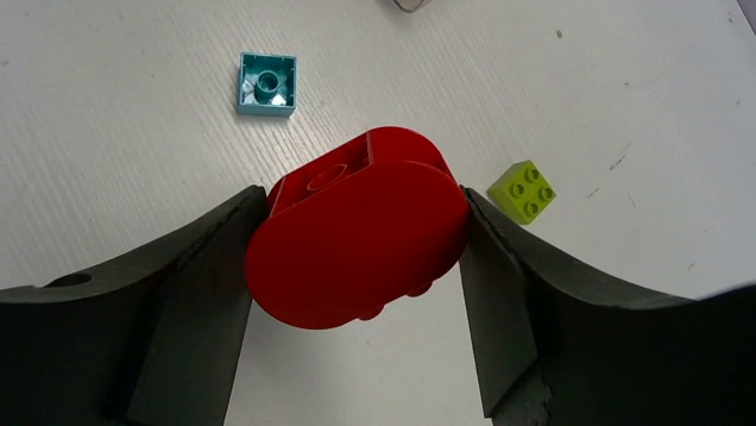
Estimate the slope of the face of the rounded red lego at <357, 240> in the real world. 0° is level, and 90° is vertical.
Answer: 33 degrees
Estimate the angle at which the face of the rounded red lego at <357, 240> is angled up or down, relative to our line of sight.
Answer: 32 degrees down
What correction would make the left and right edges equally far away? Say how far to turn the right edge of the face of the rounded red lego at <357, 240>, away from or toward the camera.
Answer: Turn it 2 degrees toward the camera
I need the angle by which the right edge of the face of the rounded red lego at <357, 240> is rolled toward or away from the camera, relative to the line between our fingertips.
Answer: 5 degrees away from the camera
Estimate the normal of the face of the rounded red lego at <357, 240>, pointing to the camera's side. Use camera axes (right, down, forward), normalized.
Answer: [0.07, 0.47, -0.88]
